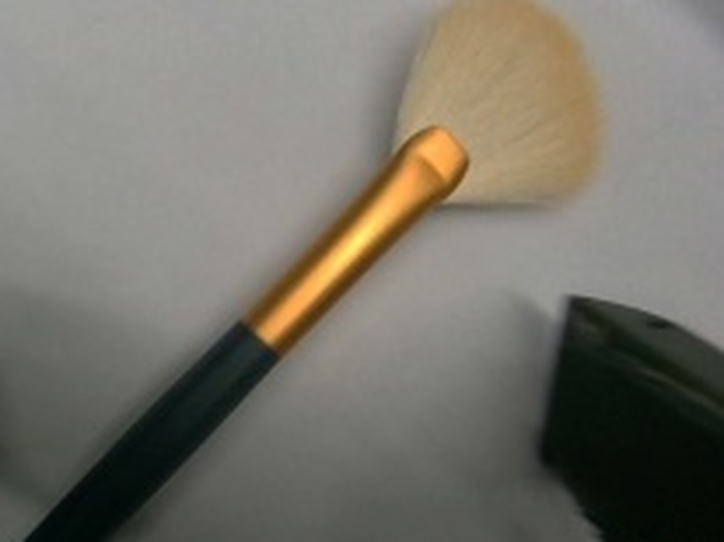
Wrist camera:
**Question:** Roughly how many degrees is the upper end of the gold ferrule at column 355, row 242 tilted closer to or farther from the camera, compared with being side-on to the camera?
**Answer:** farther by 14 degrees

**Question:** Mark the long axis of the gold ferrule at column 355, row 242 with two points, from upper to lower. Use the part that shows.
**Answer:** column 453, row 138 and column 263, row 339

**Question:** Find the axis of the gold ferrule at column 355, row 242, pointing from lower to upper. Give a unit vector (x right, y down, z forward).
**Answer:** (0.66, -0.72, 0.22)

